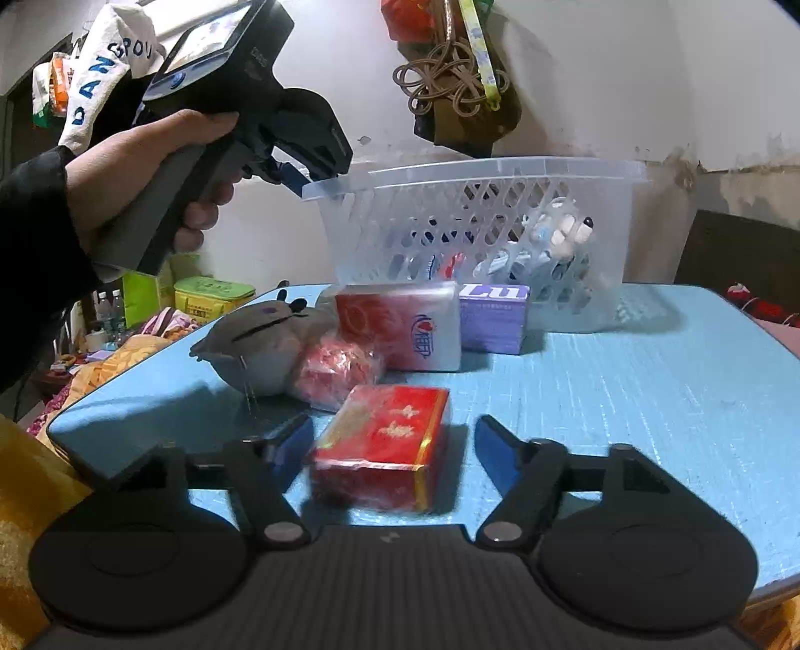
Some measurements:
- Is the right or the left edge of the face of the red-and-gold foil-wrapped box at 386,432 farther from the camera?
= Left.
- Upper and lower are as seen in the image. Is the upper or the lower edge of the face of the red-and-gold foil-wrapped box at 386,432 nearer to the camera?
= Lower.
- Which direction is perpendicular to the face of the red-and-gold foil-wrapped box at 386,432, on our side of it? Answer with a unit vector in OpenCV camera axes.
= x=-0.11, y=-0.90, z=-0.42
